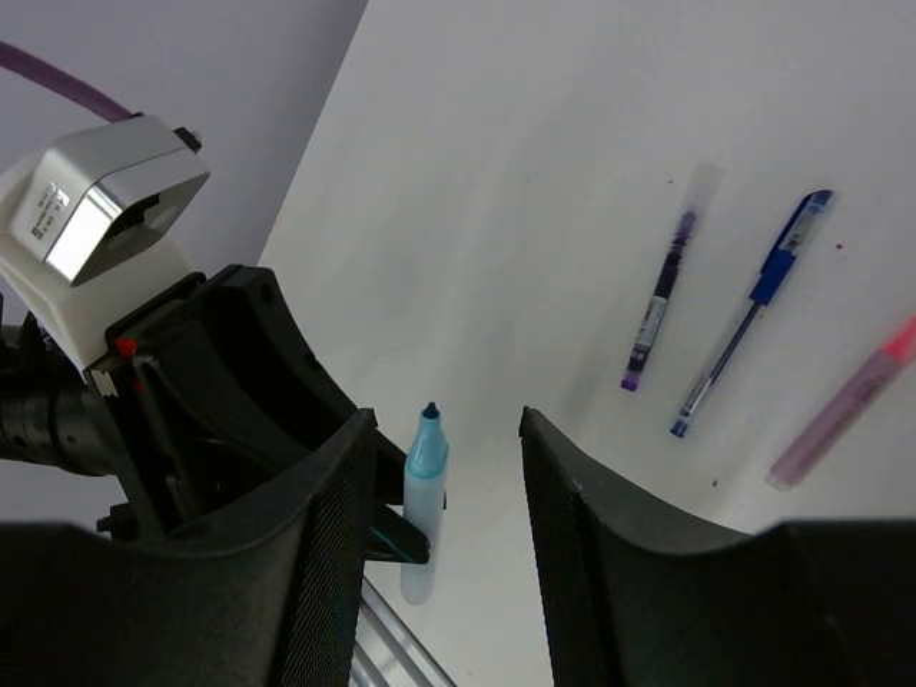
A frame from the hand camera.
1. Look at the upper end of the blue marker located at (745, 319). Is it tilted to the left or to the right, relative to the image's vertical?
to the right
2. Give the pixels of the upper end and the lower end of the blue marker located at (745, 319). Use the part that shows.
(824, 188) and (675, 435)
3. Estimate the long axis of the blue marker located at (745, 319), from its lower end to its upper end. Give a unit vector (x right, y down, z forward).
[0.45, -0.88, -0.18]
